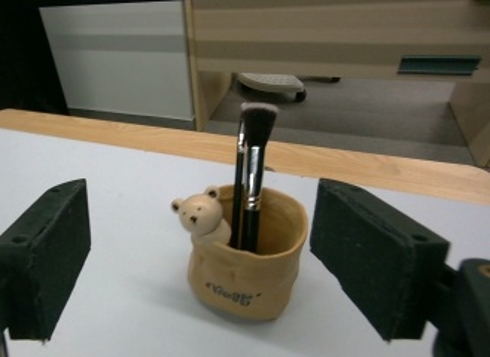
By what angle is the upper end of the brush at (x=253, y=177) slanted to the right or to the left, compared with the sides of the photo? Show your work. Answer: Ends: upper (x=258, y=103); lower (x=248, y=251)
Result: Right by 4°
